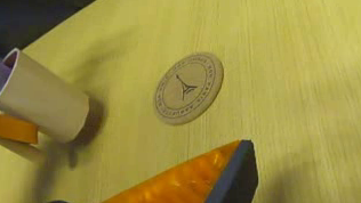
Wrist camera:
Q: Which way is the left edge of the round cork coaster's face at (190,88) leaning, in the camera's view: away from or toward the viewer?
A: away
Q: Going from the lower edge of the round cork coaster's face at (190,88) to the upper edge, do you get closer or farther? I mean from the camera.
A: farther
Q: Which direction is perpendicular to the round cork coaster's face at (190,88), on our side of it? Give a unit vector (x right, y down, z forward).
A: [-0.68, -0.44, -0.59]
